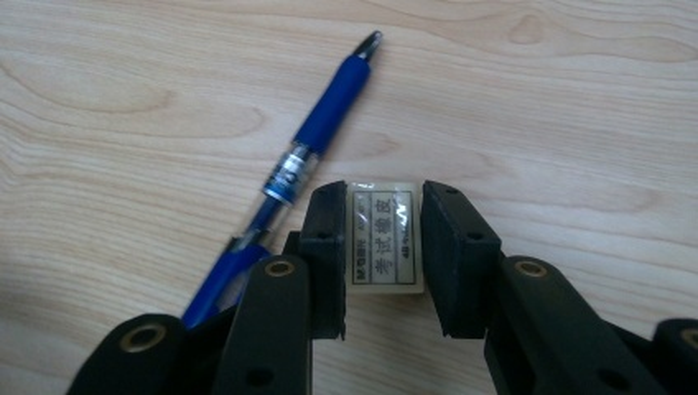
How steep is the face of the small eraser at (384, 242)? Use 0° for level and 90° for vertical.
8°
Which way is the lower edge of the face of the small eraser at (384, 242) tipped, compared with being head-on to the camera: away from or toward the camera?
Toward the camera
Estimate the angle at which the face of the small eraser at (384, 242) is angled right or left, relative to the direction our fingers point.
Right by 1°
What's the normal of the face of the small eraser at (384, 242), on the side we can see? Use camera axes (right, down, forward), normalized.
x=0.02, y=-0.28, z=-0.96
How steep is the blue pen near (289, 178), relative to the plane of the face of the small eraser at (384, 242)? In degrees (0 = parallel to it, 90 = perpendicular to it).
2°
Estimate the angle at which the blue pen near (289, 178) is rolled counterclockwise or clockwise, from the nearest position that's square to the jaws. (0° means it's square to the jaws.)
Clockwise by 33°
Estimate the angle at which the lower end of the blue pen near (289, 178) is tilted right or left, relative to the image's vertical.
Left by 32°
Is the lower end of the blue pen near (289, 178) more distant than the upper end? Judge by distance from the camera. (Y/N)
N
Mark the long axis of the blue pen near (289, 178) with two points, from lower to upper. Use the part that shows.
(195, 331) and (379, 32)
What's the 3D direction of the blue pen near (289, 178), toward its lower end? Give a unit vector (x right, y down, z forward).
x=-0.47, y=0.85, z=-0.23
